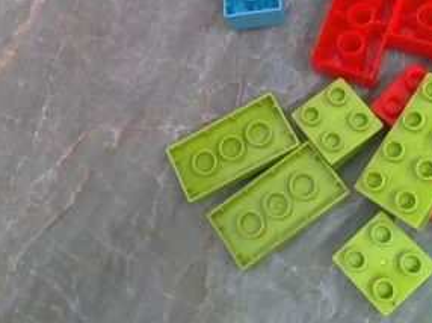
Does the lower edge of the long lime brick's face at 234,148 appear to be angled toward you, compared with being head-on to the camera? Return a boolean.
True

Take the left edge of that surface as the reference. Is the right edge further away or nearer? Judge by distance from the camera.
Nearer.

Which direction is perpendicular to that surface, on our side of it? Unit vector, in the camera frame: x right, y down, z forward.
x=-0.24, y=-0.23, z=-0.94

